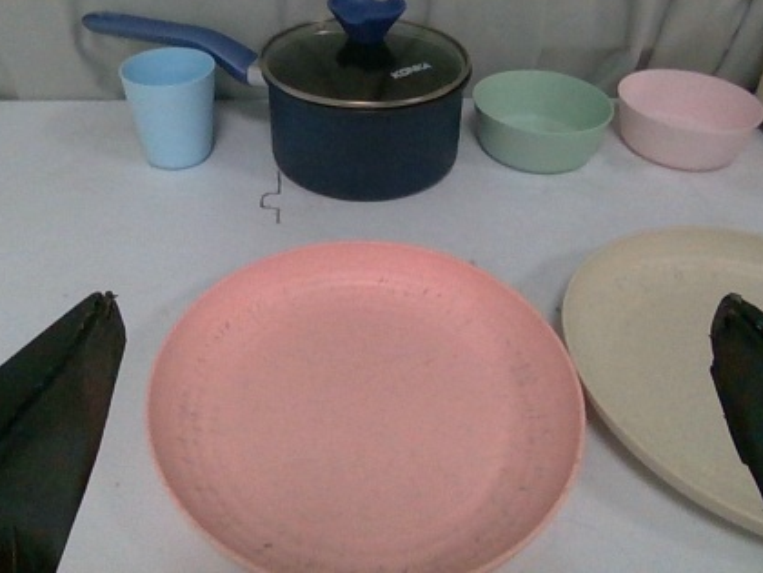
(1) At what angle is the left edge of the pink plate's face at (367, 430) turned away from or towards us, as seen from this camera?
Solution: 3 degrees towards us
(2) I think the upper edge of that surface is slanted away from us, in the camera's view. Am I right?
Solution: yes
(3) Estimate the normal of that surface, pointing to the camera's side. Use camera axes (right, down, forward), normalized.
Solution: [0.06, -0.74, -0.67]
